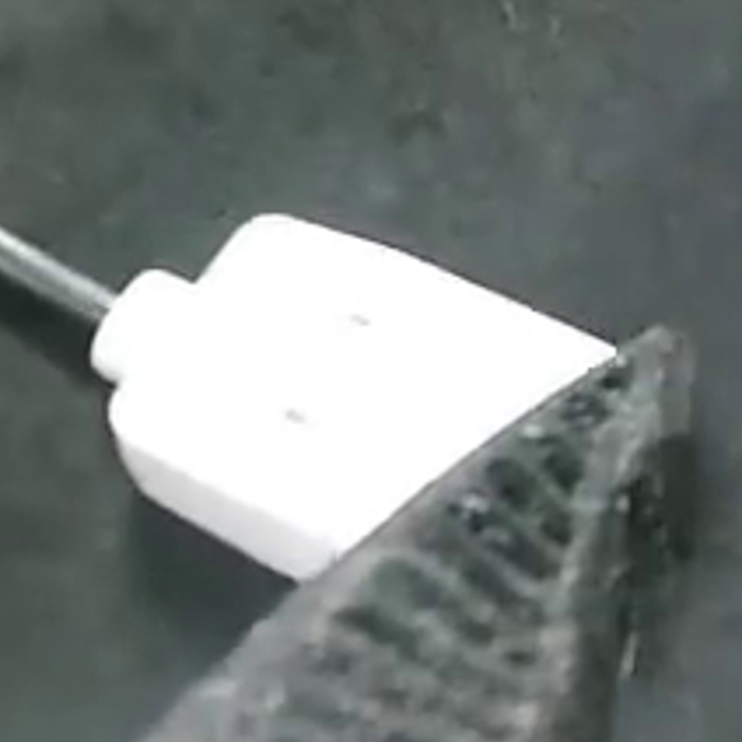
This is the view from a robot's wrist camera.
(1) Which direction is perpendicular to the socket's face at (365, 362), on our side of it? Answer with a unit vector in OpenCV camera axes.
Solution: x=0.02, y=-0.52, z=-0.85
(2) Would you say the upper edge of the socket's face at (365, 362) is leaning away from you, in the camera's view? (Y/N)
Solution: Y
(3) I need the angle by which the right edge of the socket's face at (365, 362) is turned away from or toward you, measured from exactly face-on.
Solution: 1° away from me.
